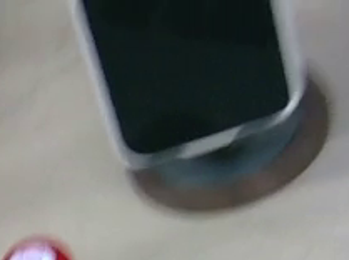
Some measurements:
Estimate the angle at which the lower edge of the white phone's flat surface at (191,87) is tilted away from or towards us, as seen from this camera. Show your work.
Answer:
Normal (right, down, forward): [-0.05, 0.25, -0.97]
Result: 12° away from us
